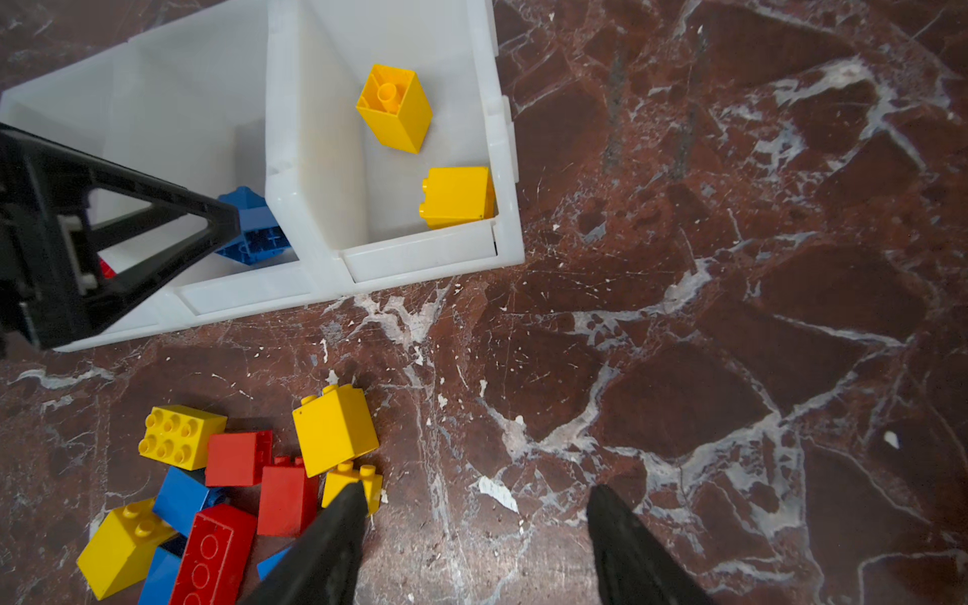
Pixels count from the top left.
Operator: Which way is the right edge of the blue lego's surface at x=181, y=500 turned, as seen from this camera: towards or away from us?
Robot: towards
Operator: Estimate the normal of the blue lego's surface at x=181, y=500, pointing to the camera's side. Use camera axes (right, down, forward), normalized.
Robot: (-0.18, -0.20, -0.96)
